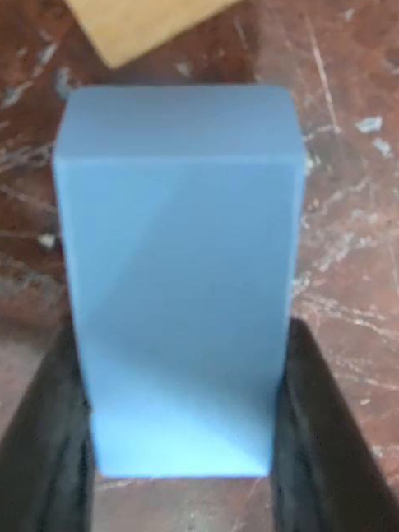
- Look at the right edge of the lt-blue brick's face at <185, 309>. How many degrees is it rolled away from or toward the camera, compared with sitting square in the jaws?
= away from the camera by 2°
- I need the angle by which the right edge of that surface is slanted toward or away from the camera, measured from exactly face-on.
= away from the camera by 3°
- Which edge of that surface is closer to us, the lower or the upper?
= the upper edge
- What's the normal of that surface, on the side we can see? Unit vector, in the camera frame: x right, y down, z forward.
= x=0.06, y=0.74, z=-0.68
